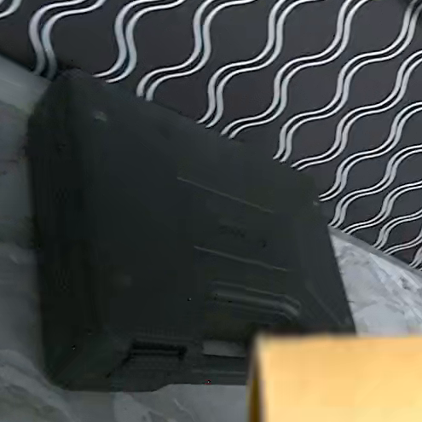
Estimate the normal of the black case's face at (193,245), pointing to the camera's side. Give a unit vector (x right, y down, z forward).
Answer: x=0.58, y=-0.51, z=-0.63
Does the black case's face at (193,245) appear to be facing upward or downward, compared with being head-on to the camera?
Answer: Up.
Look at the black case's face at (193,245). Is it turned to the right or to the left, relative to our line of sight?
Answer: Right.
